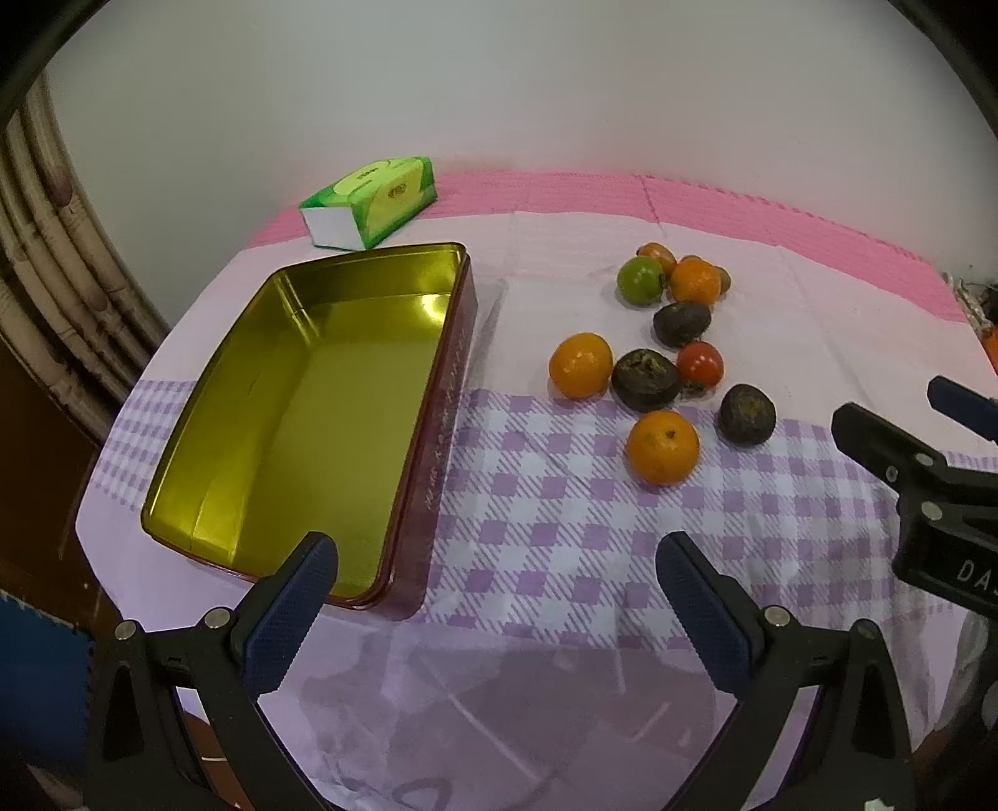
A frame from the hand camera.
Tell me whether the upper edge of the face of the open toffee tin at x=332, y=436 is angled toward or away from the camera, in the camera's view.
away from the camera
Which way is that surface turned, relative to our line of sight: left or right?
left
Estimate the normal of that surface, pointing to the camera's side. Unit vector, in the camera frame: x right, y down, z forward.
[-0.09, -0.58, -0.81]
